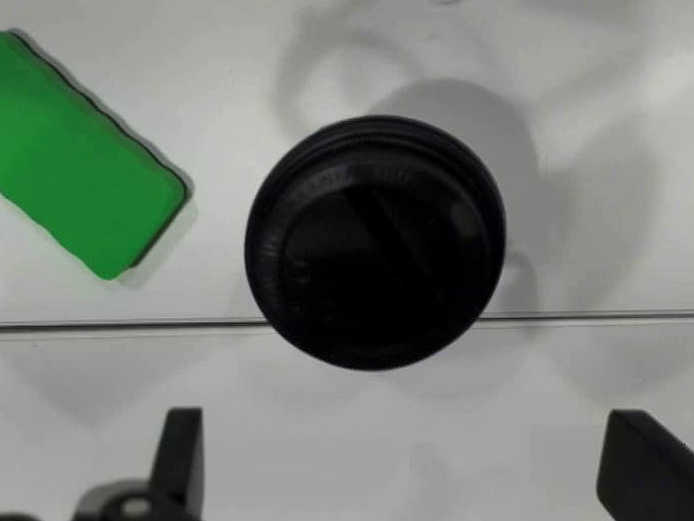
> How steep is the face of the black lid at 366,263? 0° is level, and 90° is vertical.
3°
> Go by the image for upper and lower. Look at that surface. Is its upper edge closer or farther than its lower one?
Closer
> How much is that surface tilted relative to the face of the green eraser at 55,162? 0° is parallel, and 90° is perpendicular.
5°
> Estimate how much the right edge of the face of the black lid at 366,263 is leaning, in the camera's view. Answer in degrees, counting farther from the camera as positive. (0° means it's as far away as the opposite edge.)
-3
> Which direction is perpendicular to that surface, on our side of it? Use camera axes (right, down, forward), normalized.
(-0.07, 0.32, -0.95)
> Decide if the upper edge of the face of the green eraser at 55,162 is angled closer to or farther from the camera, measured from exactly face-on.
Closer to the camera
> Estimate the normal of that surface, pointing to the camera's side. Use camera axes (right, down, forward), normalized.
(-0.02, 0.25, -0.97)
